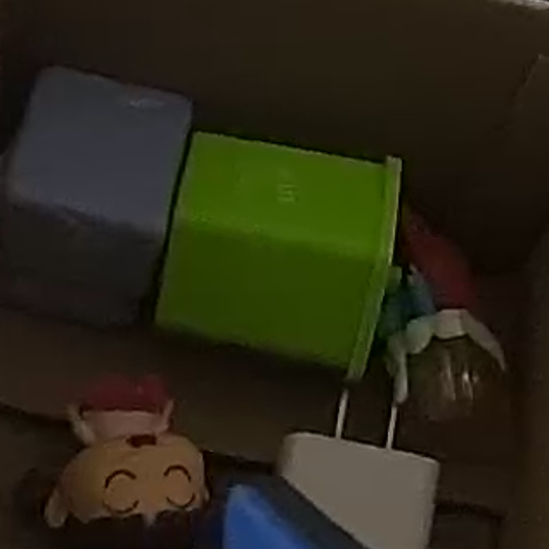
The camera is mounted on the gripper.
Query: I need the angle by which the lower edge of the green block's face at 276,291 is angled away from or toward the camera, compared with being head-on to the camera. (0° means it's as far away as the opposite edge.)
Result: away from the camera by 25°
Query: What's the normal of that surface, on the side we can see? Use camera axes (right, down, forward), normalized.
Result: x=-0.12, y=0.40, z=-0.91
